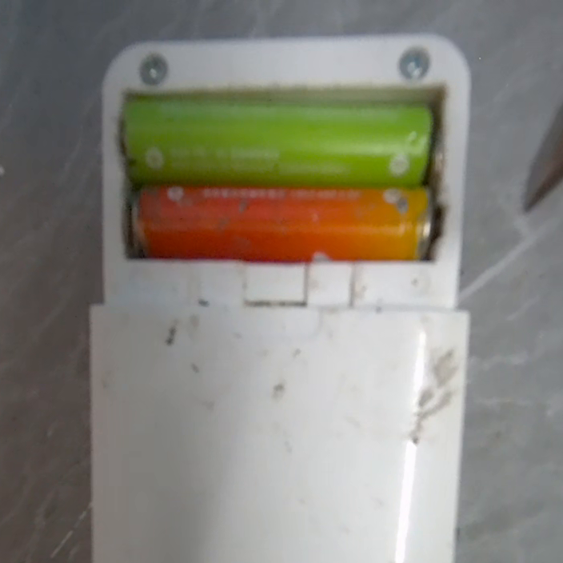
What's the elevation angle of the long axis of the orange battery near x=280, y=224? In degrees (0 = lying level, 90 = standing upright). 15°.
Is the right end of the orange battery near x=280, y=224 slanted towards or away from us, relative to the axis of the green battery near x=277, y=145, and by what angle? Away from us by 1°.
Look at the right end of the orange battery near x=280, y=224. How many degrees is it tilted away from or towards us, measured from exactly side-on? Towards us by 3°.
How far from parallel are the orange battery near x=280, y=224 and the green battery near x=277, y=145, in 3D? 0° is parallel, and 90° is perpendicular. 3°.
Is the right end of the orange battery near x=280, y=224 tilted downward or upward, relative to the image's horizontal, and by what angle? Upward by 1°.
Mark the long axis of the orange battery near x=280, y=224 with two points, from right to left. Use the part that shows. x=431, y=222 and x=131, y=227
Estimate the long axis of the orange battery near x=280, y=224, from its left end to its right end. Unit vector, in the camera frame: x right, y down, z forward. x=1.00, y=0.00, z=-0.05
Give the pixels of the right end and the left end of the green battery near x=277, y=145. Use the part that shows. x=432, y=149 and x=123, y=141
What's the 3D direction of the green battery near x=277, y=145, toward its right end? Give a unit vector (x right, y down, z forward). x=1.00, y=0.04, z=-0.06
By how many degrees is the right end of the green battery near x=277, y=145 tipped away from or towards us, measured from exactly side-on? Towards us by 4°.
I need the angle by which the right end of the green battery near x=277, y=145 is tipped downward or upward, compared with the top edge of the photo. Downward by 2°.
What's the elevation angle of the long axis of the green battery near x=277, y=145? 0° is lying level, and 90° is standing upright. 15°.
